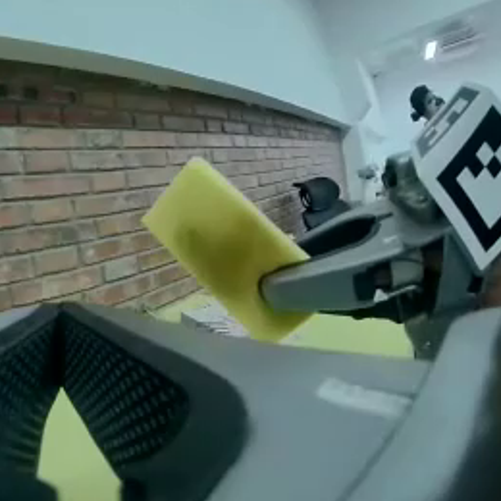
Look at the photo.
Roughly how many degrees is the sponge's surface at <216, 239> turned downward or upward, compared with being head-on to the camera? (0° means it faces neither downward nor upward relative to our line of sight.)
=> 10 degrees downward
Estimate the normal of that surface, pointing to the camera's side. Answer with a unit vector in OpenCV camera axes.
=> [0.10, 0.21, -0.97]
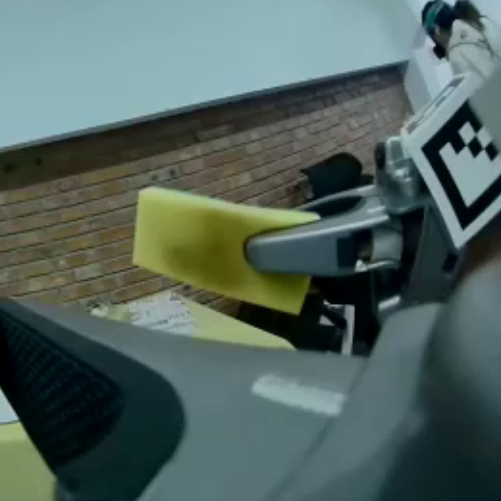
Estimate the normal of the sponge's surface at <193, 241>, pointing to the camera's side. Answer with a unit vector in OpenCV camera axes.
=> [-0.17, 0.30, -0.94]
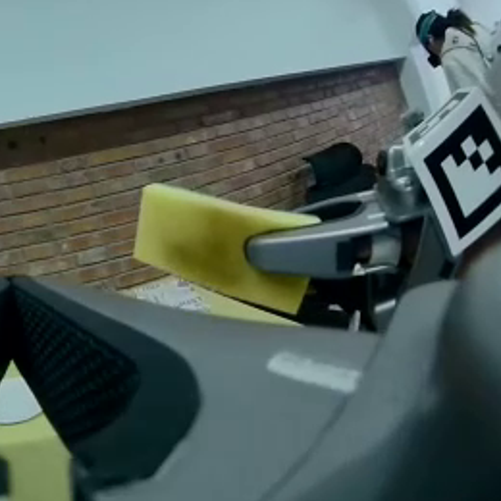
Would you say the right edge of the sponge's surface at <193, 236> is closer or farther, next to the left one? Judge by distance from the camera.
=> closer
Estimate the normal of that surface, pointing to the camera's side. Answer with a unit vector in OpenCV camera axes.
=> [-0.14, 0.30, -0.94]
